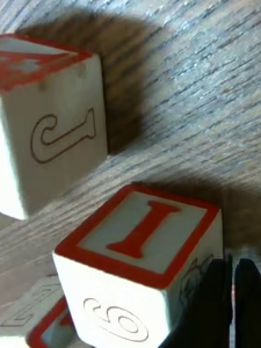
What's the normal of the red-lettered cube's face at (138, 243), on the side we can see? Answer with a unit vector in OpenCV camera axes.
[-0.12, -0.83, -0.55]
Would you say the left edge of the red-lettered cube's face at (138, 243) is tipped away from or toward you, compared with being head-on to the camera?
away from me
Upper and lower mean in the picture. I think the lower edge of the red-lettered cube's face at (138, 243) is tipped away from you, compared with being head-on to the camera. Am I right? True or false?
false
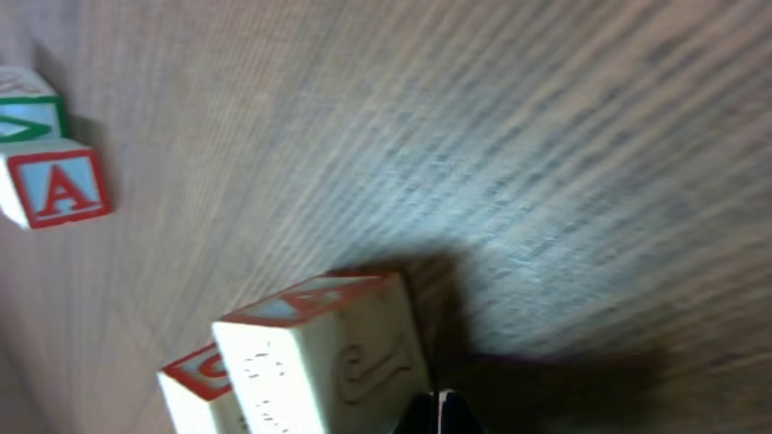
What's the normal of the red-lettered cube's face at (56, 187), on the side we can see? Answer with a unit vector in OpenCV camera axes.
[0.71, 0.24, -0.66]
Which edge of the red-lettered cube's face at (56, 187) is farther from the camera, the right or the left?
the right edge
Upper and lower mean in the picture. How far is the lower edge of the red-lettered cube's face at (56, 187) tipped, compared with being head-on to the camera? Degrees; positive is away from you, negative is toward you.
12
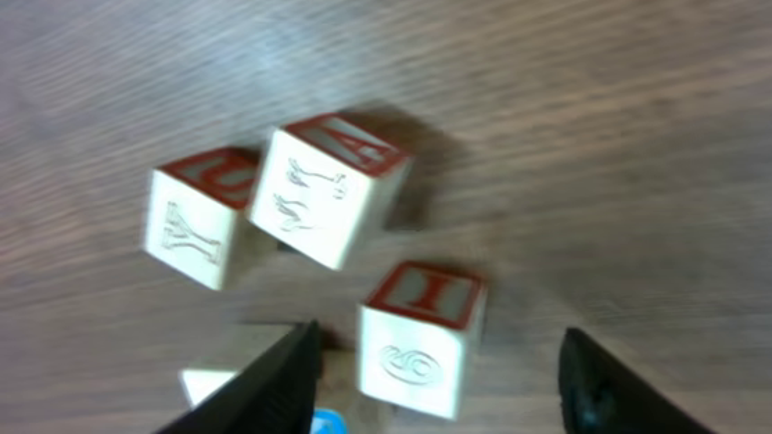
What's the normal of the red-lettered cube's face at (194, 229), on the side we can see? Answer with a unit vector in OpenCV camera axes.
[-0.37, 0.35, -0.86]
